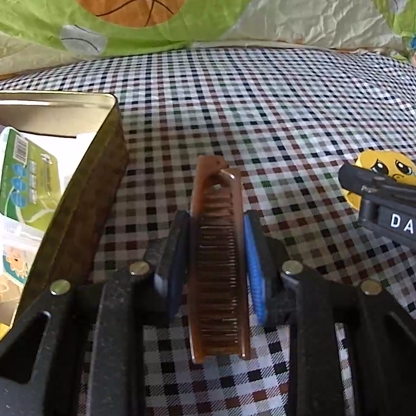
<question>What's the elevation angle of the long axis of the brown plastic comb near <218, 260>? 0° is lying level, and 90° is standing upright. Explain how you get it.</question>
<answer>Ends: upper <214, 155>; lower <222, 363>
Axis, lower to upper (right, down, forward): [-0.02, -0.91, 0.41]
Up: [0.04, -0.56, -0.82]
Result: 10°.</answer>
